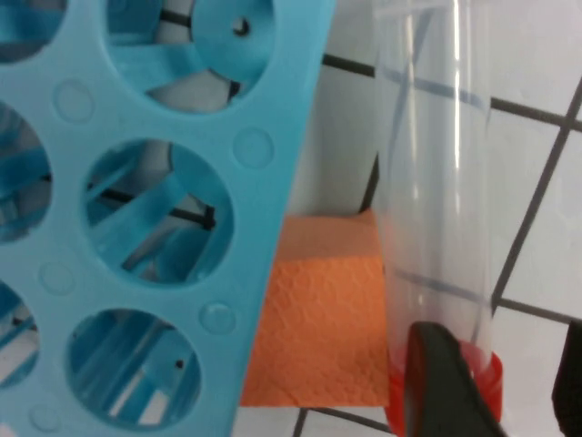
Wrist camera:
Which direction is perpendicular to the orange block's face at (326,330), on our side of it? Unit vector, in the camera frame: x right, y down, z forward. (-0.07, 0.17, -0.98)
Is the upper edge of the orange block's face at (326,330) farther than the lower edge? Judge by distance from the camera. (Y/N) N
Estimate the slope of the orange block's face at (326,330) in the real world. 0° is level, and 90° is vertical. 7 degrees
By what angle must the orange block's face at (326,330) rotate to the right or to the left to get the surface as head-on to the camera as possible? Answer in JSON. {"turn": "right", "degrees": 1}
